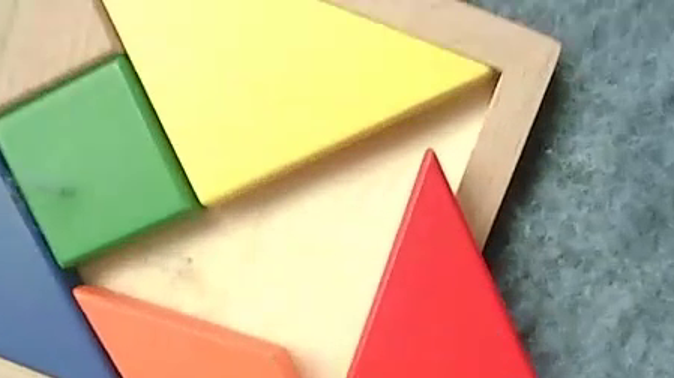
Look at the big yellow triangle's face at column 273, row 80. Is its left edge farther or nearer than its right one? Farther.
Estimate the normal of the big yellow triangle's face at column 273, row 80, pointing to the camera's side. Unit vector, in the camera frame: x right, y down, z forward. [-0.20, -0.05, -0.98]
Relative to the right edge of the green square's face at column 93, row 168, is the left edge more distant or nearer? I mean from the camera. More distant.
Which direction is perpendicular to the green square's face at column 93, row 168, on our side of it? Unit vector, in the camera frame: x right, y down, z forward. [-0.22, -0.03, -0.97]
